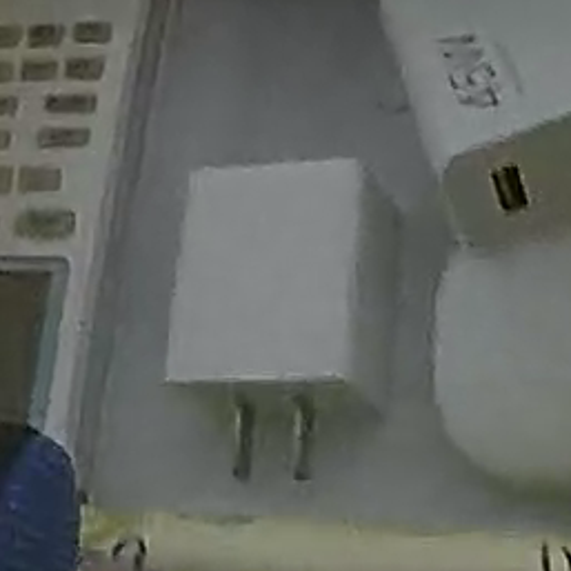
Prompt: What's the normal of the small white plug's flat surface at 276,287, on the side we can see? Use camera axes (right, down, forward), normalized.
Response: x=-0.35, y=-0.36, z=-0.86

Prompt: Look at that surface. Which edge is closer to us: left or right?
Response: The right edge

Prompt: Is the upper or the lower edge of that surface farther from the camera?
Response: The upper edge

